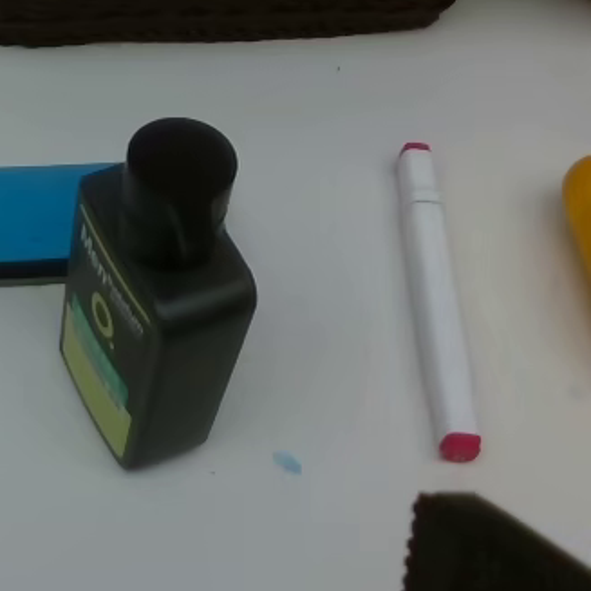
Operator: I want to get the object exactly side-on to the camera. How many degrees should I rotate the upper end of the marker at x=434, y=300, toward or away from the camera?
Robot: turn it toward the camera by 36 degrees
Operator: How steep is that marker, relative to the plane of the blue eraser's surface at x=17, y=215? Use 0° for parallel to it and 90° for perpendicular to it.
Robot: 4 degrees
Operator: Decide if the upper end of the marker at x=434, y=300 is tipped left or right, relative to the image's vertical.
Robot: left
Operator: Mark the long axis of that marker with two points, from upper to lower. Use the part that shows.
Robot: x=412, y=143 and x=458, y=462
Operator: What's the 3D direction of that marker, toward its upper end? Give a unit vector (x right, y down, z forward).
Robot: (-0.04, -0.81, 0.58)
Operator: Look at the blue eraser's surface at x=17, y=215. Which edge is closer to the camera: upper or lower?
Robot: lower
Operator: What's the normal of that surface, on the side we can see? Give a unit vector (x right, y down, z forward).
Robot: (0.27, -0.51, -0.82)
